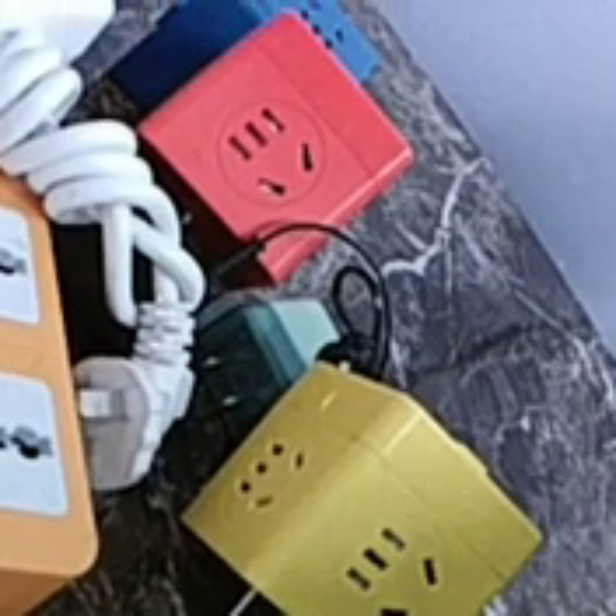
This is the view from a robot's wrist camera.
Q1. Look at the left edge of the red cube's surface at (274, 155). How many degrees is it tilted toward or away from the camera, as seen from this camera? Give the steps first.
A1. Normal (right, down, forward): [0.37, -0.06, -0.93]
Result: toward the camera by 21°

